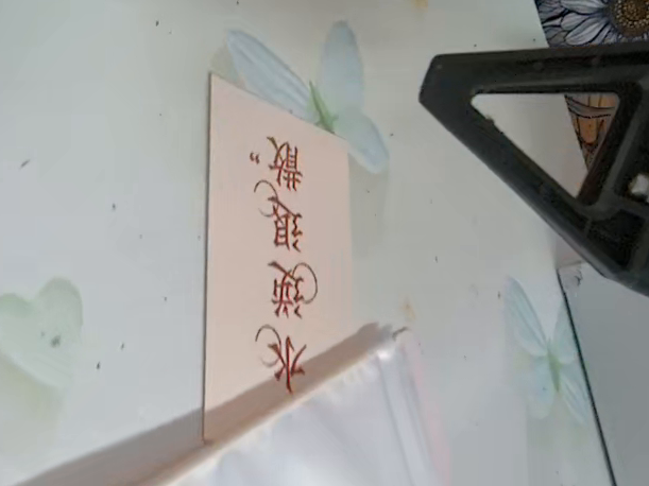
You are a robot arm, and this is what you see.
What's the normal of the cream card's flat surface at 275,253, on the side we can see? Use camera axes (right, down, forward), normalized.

(0.74, -0.24, -0.62)

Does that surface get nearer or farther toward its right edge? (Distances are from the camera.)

farther

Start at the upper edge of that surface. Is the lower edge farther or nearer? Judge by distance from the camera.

nearer

